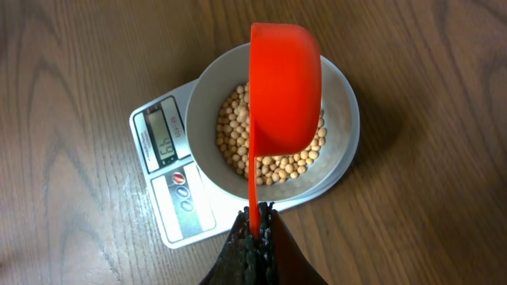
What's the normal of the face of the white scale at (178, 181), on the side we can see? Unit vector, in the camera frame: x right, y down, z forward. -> (-0.25, -0.10, -0.96)
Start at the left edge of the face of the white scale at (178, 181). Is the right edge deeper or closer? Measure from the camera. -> Closer
